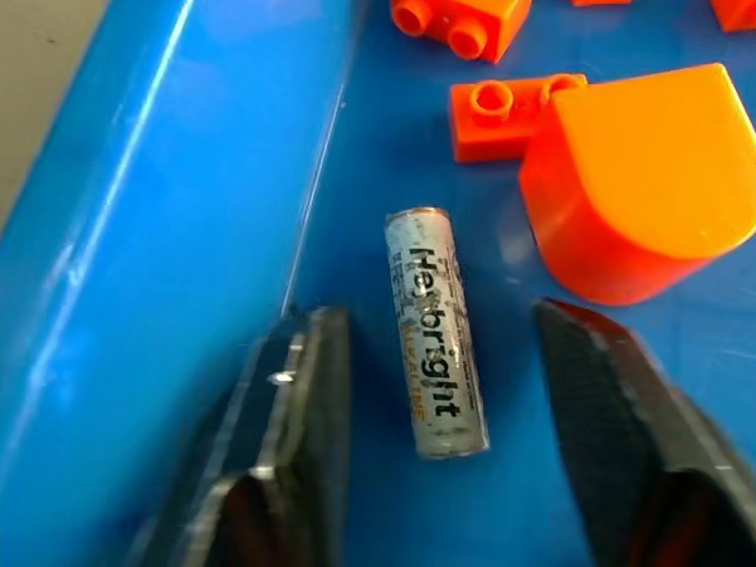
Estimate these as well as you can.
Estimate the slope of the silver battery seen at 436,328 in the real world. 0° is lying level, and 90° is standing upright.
0°

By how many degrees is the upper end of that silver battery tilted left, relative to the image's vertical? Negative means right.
9

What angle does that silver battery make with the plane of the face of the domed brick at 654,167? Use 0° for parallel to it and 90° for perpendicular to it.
3°

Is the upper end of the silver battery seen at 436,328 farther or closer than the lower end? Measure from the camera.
Farther

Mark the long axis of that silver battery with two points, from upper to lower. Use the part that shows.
417,208 and 456,457

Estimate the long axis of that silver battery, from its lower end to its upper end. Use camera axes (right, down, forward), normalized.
[-0.12, -0.96, 0.26]

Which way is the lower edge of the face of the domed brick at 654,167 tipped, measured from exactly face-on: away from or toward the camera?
Toward

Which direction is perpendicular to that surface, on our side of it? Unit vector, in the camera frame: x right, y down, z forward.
[-0.04, -0.31, -0.95]

